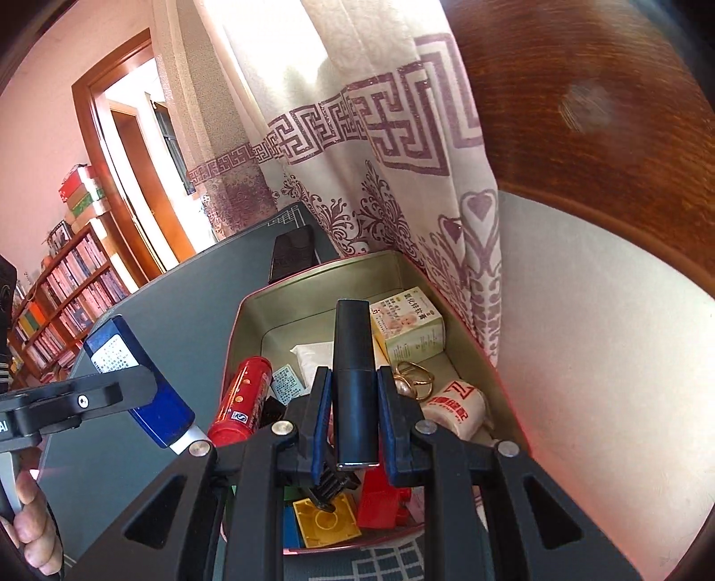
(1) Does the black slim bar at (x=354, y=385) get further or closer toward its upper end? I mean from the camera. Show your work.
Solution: Ends: upper (x=352, y=299); lower (x=355, y=470)
Axis, lower to upper (right, down, forward): [-0.03, -0.78, 0.63]
Result: Further
